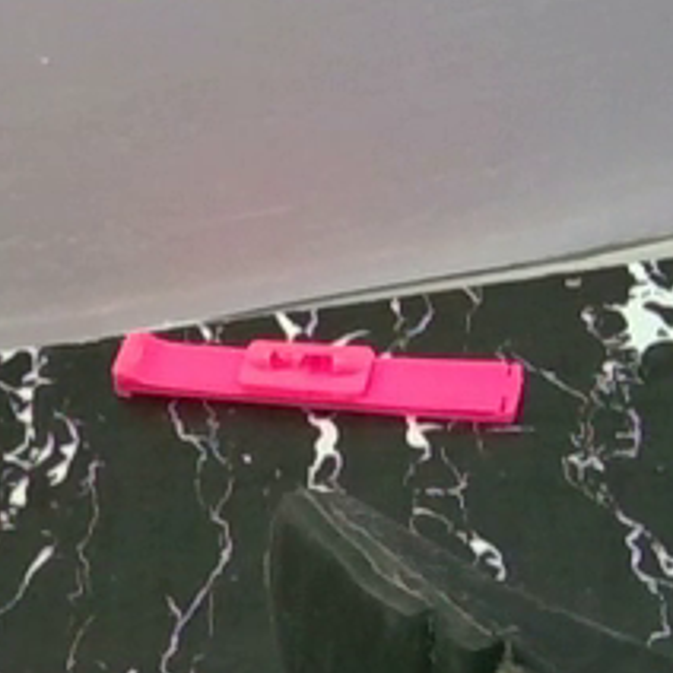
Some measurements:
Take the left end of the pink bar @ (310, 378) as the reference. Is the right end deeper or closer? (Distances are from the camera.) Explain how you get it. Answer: Ends: right (522, 393); left (113, 364)
Axis, left to right (right, down, forward): x=0.98, y=0.06, z=-0.21
Result: closer
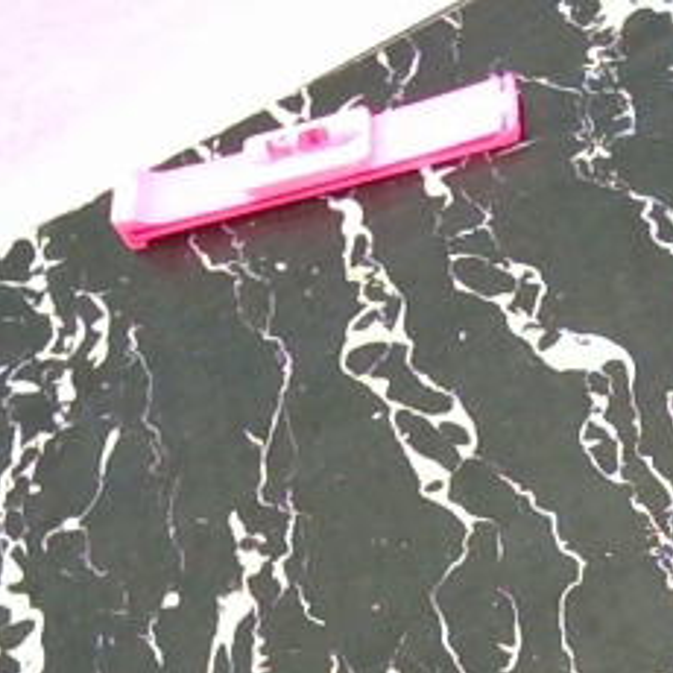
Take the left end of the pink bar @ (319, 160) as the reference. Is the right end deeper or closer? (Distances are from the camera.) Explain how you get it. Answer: Ends: right (522, 103); left (110, 219)
Axis, left to right (right, down, forward): x=0.91, y=-0.25, z=-0.32
Result: closer
